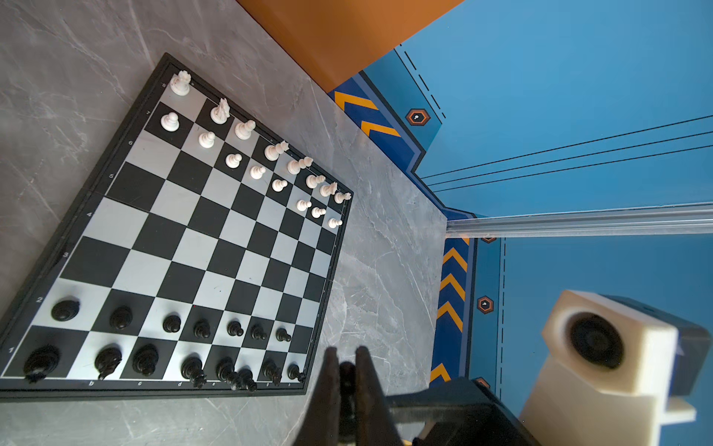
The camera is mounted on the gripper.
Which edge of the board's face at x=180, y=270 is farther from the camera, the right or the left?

right

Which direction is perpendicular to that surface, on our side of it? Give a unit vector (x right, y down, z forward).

x=0.73, y=-0.06, z=-0.68

